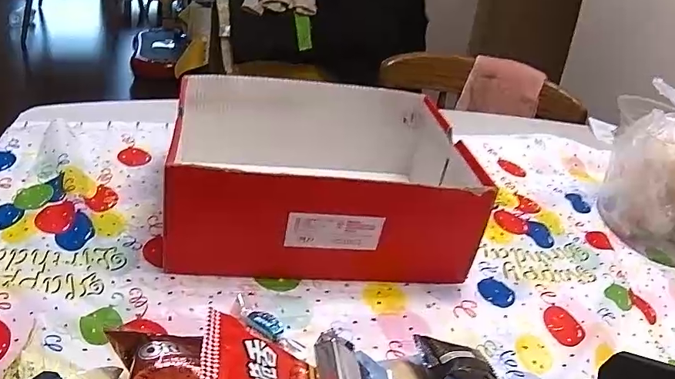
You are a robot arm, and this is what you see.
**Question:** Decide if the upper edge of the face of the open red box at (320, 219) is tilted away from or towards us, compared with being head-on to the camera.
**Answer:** towards us

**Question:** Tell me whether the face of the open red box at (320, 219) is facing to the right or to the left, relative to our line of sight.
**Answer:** to the right

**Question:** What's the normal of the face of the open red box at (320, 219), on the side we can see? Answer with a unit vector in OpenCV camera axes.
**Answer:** x=0.15, y=0.56, z=-0.81

